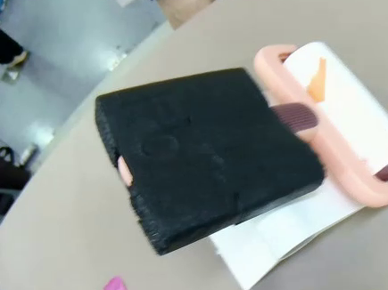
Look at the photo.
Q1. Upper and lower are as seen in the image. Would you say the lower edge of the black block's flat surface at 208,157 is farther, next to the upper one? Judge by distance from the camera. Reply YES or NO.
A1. NO

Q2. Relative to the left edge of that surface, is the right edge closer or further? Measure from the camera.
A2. Further

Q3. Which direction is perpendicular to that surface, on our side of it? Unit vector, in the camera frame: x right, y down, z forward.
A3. [0.14, -0.60, -0.79]

